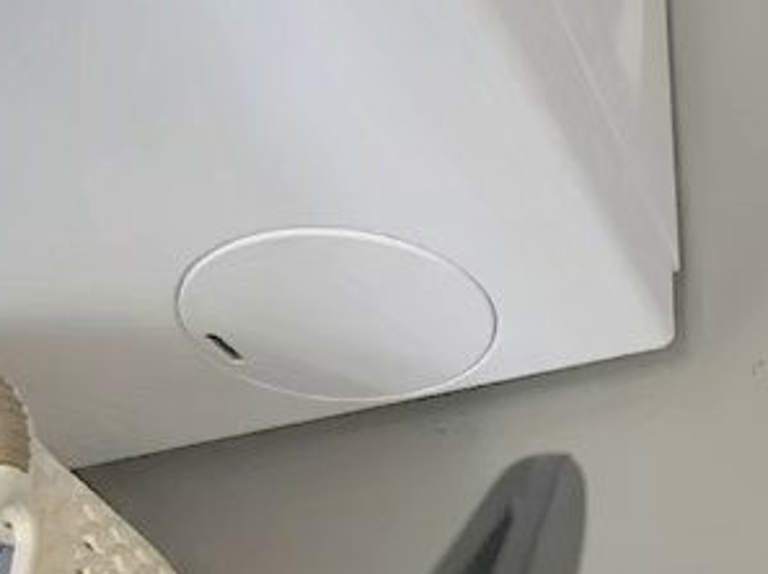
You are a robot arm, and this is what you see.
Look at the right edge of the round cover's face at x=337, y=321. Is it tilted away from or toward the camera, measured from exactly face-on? Toward the camera
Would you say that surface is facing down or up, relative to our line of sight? Down
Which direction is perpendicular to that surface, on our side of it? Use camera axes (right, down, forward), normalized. (-0.09, 0.83, -0.55)
